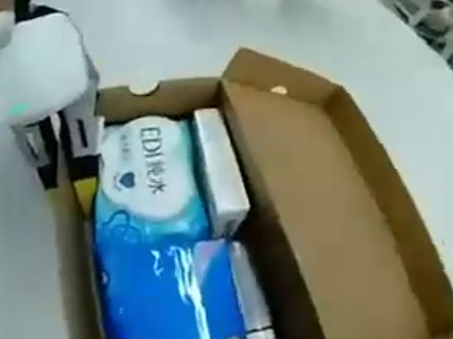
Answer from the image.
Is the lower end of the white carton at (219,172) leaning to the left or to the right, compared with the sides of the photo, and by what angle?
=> Right by 13°.
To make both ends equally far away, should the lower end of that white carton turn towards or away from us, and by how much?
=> Turn it away from us by 34°.
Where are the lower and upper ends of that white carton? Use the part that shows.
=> (235,235) and (204,108)
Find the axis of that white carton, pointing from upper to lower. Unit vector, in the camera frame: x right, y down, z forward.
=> [0.20, 0.81, -0.55]
